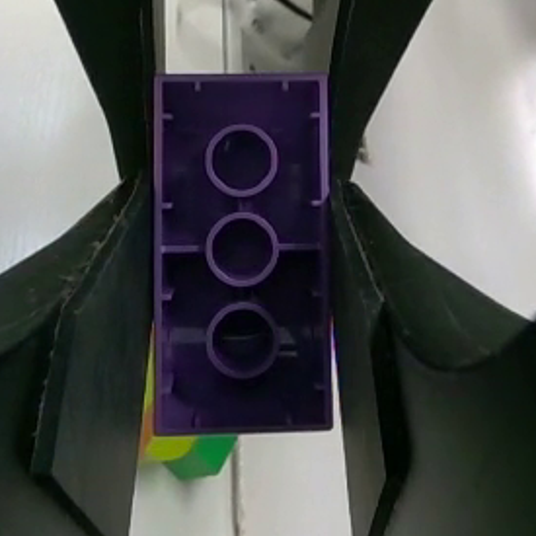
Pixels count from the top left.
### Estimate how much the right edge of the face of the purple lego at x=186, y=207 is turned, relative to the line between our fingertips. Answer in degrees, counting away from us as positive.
2

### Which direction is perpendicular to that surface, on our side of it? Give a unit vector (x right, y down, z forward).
x=0.02, y=0.12, z=-0.99

